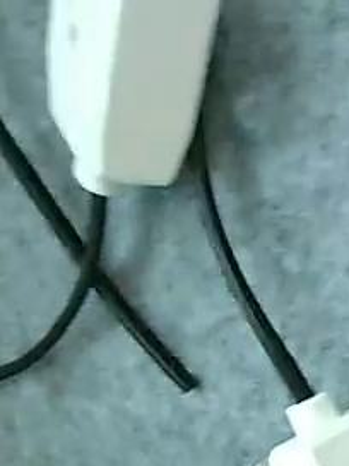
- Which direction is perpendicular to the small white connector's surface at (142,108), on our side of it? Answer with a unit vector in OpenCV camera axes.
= [-0.17, 0.60, -0.78]
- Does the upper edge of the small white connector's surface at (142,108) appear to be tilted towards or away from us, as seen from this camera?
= towards
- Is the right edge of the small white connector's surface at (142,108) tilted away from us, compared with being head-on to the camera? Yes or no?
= no
